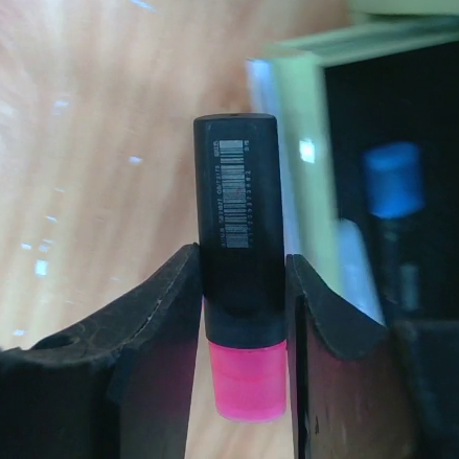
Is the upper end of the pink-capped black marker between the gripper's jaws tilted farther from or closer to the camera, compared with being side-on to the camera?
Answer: Closer to the camera.
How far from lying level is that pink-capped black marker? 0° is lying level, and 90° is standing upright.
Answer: 10°.
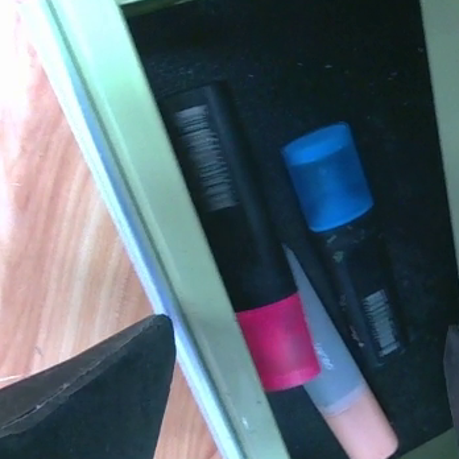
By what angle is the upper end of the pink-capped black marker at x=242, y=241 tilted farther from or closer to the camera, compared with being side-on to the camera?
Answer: 13° closer to the camera.
